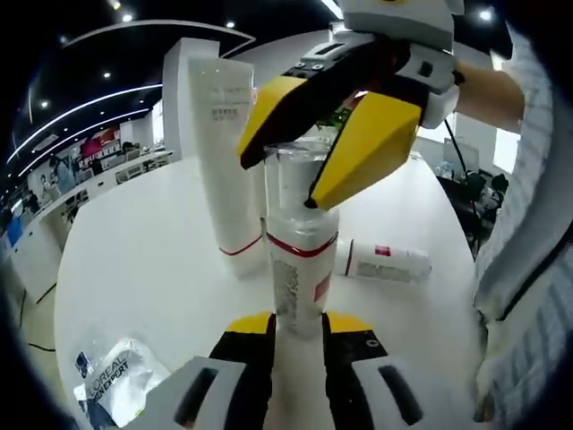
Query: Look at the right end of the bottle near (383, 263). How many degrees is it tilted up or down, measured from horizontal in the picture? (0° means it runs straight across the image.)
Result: 8° down
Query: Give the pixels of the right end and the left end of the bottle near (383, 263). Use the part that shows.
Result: (431, 269) and (335, 256)
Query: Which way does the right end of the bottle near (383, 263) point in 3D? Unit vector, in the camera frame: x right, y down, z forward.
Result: [0.94, 0.12, -0.32]
